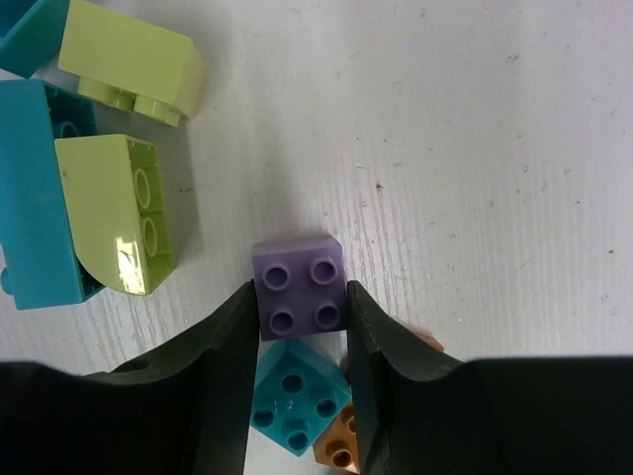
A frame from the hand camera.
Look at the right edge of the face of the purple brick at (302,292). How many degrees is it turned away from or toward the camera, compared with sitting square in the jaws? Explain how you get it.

Normal (right, down, forward): (0.09, 0.07, -0.99)
Line between the fingertips: (1.00, -0.01, -0.01)
Result: 6° away.

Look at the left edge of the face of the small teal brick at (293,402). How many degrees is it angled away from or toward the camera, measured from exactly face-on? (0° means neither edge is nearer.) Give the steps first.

Normal (right, down, forward): (0.13, 0.11, -0.99)
Result: 5° toward.

